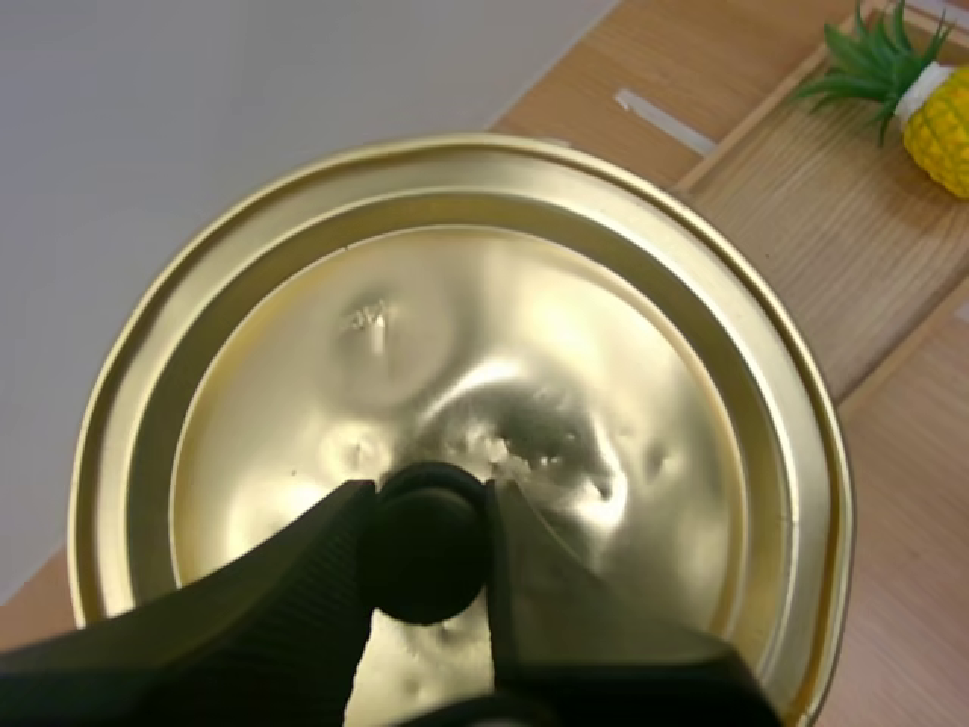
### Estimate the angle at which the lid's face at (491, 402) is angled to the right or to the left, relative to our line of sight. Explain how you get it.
Normal (right, down, forward): [-0.09, -0.03, -1.00]
Result: Left by 4°.

